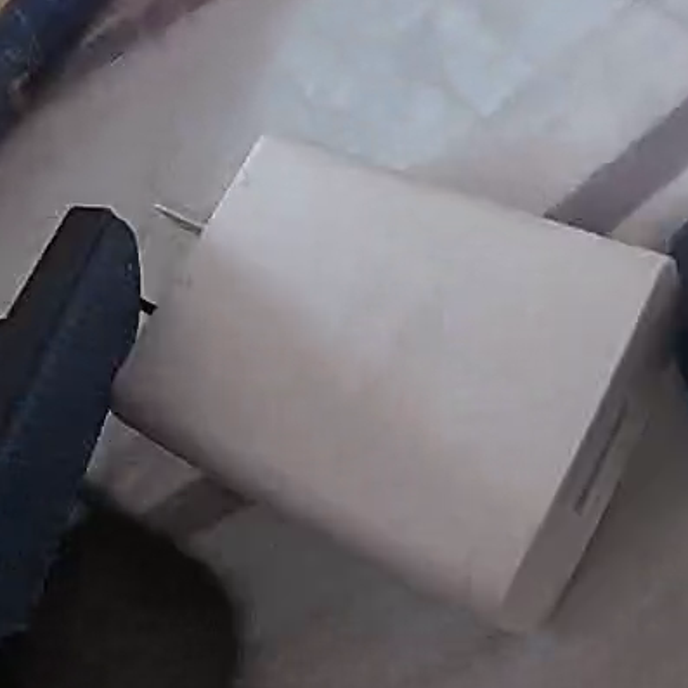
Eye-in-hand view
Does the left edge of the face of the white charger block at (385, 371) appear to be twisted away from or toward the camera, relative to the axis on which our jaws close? away from the camera
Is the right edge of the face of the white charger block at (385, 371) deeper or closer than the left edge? closer
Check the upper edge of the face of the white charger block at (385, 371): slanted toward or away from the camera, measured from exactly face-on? away from the camera
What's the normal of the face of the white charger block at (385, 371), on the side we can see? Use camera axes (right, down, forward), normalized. [-0.32, -0.32, -0.89]
